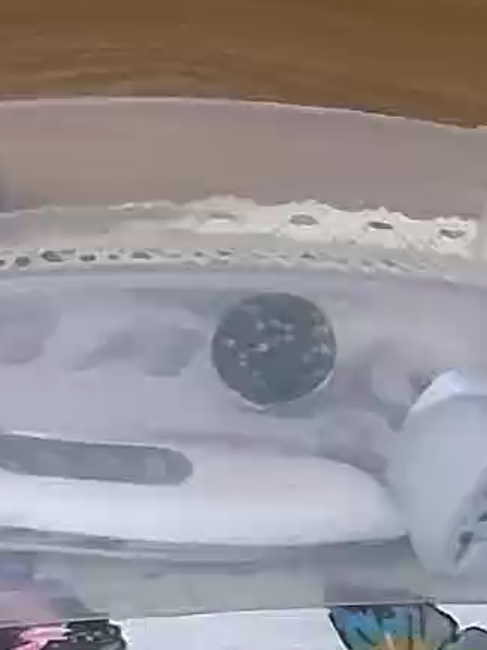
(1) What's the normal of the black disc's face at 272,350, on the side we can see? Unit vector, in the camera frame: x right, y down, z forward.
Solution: (0.20, 0.50, -0.84)
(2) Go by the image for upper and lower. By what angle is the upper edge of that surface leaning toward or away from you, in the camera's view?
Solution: 32° toward
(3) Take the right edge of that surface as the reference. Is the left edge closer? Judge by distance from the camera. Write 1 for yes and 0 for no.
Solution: 1
